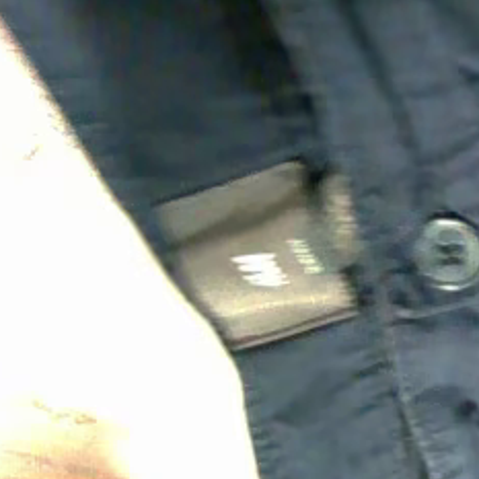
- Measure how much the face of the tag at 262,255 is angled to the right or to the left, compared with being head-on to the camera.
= right by 4°
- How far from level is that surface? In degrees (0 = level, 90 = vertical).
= 4°
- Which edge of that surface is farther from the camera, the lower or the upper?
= lower
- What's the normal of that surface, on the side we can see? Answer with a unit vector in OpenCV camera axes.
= (0.04, 0.26, -0.96)
